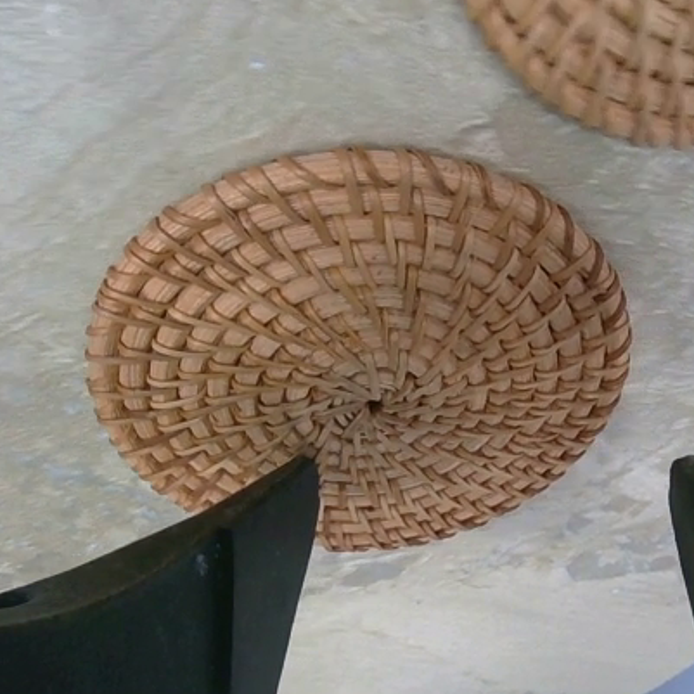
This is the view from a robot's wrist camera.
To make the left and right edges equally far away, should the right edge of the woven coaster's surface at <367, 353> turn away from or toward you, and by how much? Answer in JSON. {"turn": "toward", "degrees": 3}
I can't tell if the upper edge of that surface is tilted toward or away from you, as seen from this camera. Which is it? toward
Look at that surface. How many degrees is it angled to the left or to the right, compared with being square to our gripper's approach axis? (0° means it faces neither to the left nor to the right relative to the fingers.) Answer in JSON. {"direction": "right", "degrees": 11}
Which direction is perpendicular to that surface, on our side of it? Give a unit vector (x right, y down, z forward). (0.01, 0.60, -0.80)
